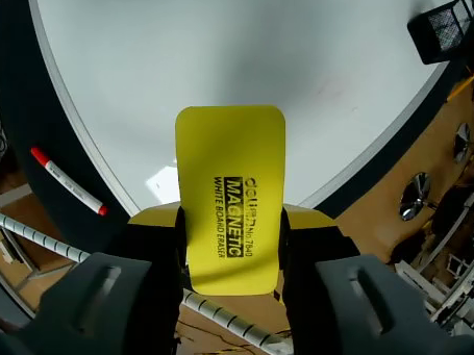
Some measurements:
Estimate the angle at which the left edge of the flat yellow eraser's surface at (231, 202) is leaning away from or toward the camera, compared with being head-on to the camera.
0 degrees

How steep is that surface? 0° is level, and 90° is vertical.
4 degrees

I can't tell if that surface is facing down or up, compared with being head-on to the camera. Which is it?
down

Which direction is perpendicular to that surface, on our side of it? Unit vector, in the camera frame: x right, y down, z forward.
[0.03, 0.26, -0.97]

